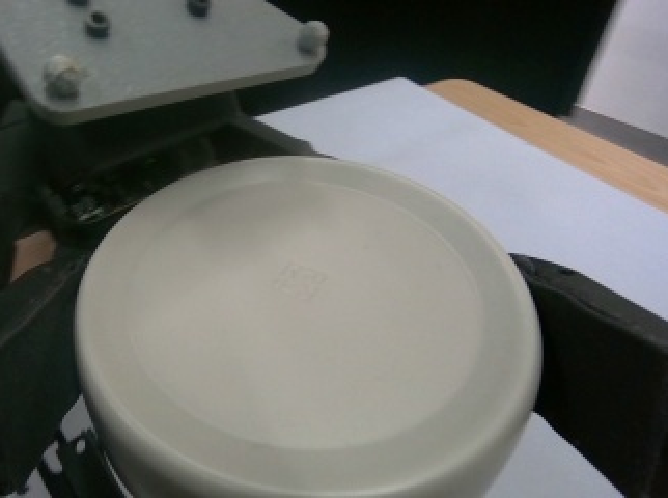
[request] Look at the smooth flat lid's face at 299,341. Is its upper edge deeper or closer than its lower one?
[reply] Deeper
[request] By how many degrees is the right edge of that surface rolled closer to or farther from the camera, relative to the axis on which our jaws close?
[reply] Farther by 1 degree
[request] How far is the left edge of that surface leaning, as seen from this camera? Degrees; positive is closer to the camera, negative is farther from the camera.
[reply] 7
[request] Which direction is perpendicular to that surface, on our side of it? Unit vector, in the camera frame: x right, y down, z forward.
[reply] [0.14, -0.72, -0.68]
